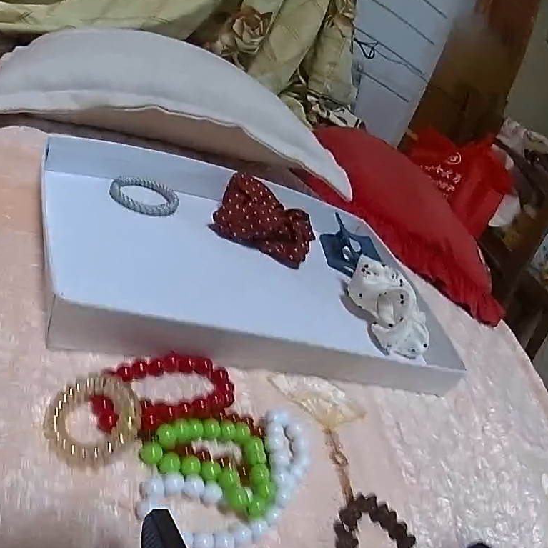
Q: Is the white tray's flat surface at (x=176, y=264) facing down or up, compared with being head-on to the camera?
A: up
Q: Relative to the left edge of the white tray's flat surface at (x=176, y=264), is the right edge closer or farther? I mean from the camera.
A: farther
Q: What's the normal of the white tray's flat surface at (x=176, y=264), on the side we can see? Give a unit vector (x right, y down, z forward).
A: x=0.47, y=-0.75, z=-0.46
